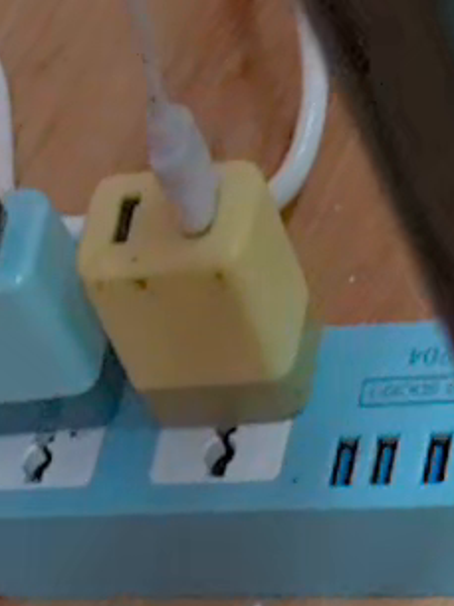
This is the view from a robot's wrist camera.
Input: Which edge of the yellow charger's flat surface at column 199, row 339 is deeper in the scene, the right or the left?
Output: left
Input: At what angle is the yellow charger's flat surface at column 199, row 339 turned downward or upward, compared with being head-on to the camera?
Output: down by 45°
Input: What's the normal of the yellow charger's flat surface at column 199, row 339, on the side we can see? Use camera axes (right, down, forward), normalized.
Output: (-0.18, 0.68, -0.71)
